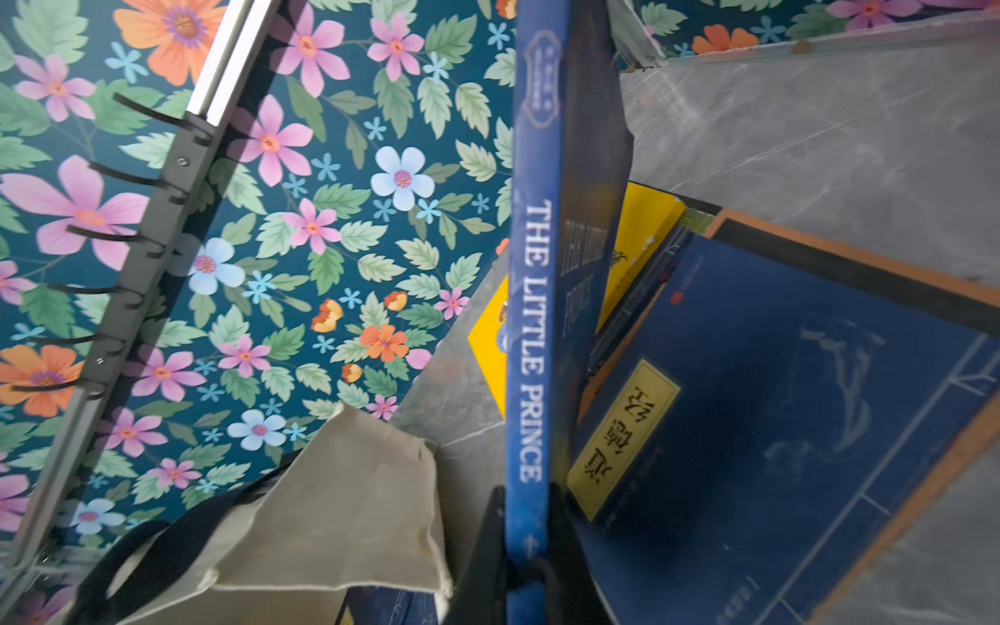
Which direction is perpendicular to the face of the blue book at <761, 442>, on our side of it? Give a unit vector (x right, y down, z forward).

x=-0.77, y=-0.39, z=-0.51

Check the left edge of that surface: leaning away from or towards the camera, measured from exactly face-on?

away

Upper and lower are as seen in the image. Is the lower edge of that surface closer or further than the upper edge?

closer

